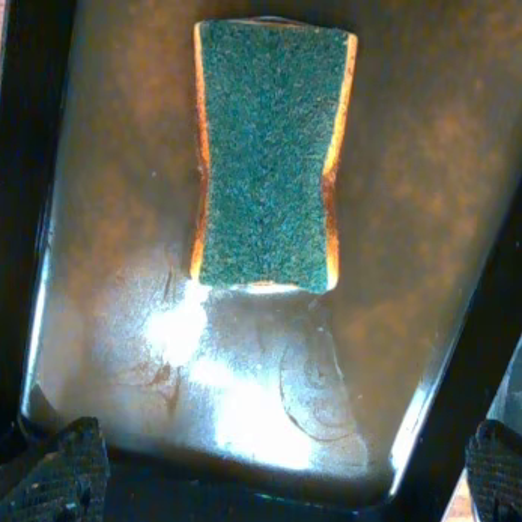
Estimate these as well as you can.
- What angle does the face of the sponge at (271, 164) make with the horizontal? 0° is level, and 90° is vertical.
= 0°
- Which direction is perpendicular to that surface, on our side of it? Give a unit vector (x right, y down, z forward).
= (-0.01, 0.26, -0.96)
